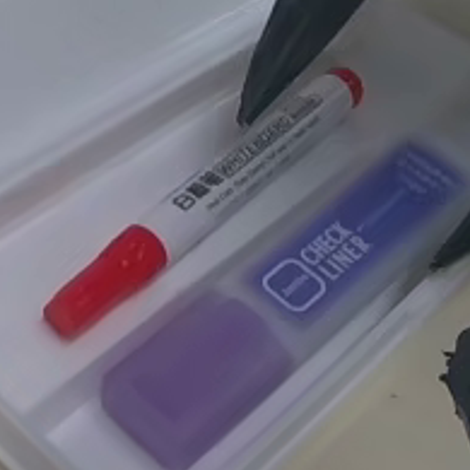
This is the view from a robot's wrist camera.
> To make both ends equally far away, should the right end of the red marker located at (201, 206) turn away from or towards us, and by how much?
turn it towards us by 42 degrees
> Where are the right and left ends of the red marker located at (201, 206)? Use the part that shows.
(356, 74) and (54, 330)
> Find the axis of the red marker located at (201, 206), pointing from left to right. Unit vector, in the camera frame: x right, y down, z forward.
[0.56, -0.51, 0.65]
